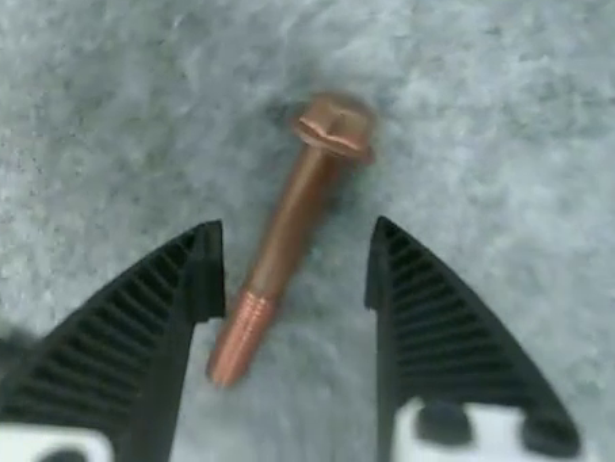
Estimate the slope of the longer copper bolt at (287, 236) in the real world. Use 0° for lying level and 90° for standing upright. 6°
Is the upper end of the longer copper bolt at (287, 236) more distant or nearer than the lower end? nearer
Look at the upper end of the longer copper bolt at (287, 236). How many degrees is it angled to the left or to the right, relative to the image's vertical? right by 25°
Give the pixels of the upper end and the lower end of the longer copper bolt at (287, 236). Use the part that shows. (350, 97) and (218, 386)
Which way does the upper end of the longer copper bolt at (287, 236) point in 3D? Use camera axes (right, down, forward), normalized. x=0.39, y=-0.83, z=-0.40
